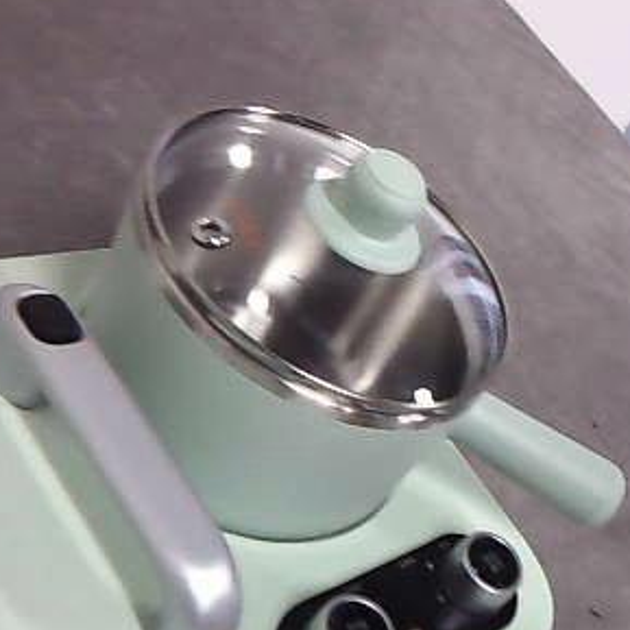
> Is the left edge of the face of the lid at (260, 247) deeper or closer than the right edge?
Closer
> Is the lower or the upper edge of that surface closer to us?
Lower
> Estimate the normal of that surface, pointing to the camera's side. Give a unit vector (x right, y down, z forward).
[0.30, -0.64, -0.70]
